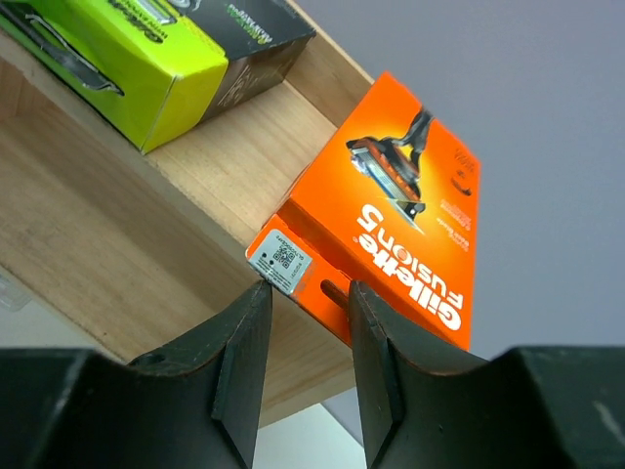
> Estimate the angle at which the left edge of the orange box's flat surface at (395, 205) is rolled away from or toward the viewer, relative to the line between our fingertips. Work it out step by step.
Normal (right, down, forward): [0.53, -0.50, -0.68]
Line between the fingertips: [1.00, 0.00, 0.01]
Result: Toward by 31°
